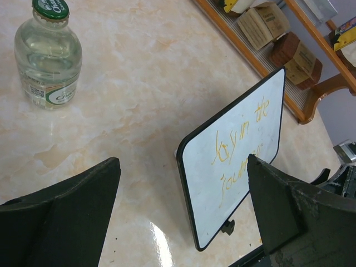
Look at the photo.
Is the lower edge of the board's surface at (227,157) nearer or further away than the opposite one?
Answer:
further away
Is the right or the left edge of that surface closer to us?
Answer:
the left edge
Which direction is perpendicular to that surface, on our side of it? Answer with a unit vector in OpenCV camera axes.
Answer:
[0.72, 0.26, -0.64]
